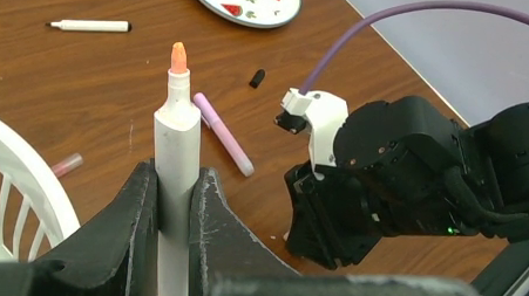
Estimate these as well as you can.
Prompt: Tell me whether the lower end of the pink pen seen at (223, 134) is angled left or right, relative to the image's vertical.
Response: right

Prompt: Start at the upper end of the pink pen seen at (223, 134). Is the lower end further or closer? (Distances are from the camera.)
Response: closer

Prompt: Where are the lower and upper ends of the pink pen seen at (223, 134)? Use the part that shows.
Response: (251, 174) and (195, 94)

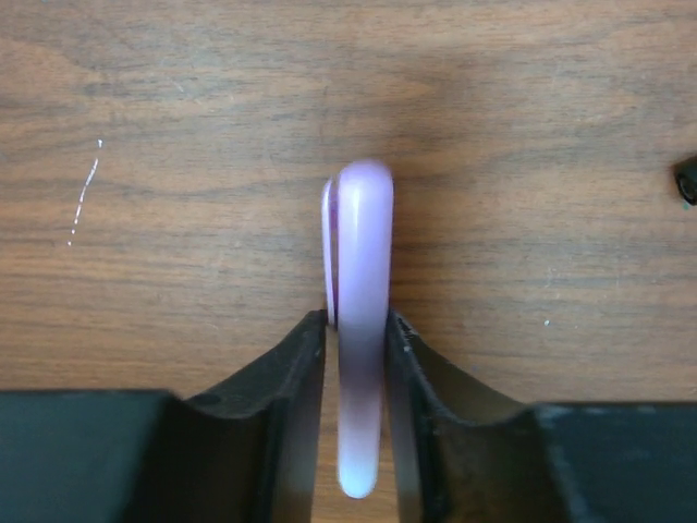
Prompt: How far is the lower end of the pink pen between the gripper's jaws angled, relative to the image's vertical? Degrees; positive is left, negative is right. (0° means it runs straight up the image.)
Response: 0

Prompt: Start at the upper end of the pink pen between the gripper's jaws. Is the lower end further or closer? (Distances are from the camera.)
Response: further

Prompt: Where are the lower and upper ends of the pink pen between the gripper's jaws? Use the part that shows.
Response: (358, 497) and (359, 160)

